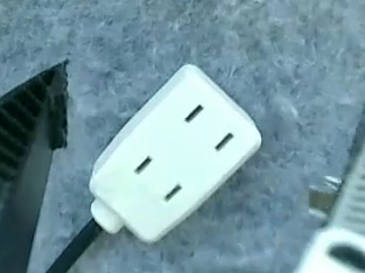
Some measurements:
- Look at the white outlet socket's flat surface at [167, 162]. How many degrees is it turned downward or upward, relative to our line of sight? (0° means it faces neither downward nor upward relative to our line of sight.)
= 15 degrees down
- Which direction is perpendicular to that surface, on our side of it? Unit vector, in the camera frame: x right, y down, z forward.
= (0.05, 0.22, -0.97)
